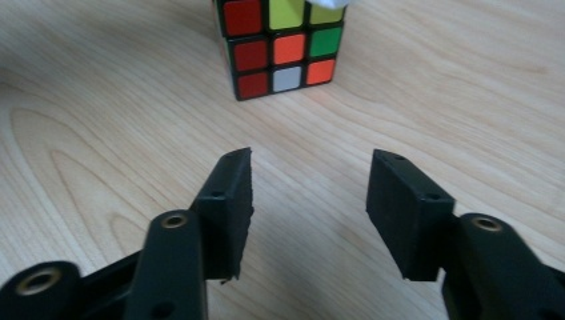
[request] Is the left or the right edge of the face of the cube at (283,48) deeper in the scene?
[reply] right
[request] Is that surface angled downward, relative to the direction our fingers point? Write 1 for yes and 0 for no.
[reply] 1
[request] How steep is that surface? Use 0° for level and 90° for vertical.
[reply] 88°
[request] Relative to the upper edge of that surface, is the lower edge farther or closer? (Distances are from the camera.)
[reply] farther
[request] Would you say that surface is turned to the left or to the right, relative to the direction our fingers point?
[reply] right
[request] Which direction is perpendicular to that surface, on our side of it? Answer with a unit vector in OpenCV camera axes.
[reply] x=0.32, y=0.78, z=-0.53
